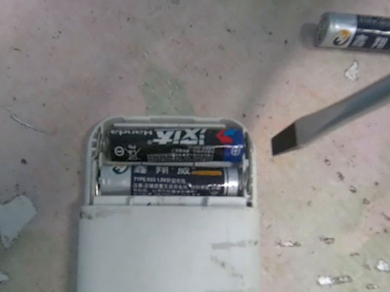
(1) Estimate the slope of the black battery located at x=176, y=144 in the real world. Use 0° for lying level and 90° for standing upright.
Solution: 1°
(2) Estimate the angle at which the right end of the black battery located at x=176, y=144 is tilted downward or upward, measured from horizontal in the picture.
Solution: down by 2°
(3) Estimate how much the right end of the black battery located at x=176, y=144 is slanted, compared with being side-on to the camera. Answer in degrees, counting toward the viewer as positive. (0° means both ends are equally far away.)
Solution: -2
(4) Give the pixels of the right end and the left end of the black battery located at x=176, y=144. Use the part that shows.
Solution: x=245, y=147 and x=107, y=142
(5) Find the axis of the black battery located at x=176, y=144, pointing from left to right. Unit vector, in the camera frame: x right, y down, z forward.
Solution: (1.00, 0.04, 0.09)
